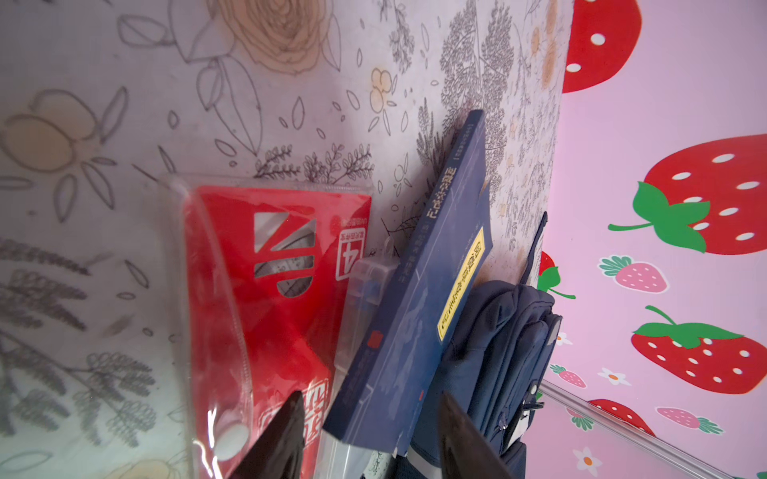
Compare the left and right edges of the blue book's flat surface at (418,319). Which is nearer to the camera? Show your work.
Normal (right, down, forward): (0.85, 0.20, -0.48)
Result: left
